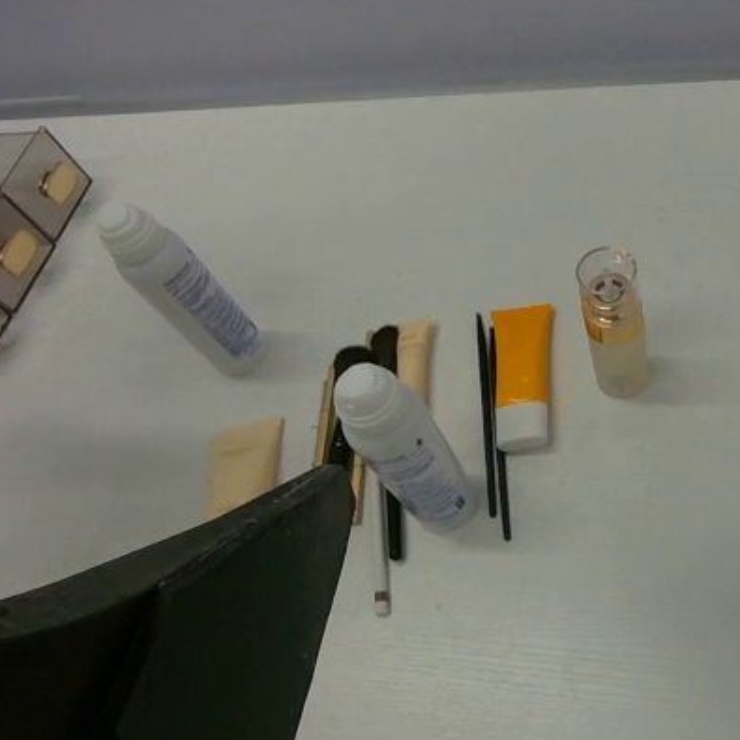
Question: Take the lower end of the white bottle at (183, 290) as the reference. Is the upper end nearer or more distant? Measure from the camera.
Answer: Nearer

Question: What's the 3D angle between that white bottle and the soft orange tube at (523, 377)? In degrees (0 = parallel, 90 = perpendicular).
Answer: 86°

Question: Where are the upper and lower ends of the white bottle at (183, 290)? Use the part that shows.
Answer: (101, 206) and (257, 366)

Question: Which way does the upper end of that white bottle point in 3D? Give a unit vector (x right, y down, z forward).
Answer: (-0.39, -0.53, -0.75)

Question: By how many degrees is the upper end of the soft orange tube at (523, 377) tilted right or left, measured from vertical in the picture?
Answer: 0°

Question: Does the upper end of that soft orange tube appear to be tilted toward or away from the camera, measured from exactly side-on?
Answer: Away

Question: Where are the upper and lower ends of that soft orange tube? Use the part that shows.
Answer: (522, 303) and (523, 450)

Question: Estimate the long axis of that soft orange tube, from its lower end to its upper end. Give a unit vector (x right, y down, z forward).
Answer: (0.12, -0.80, 0.59)

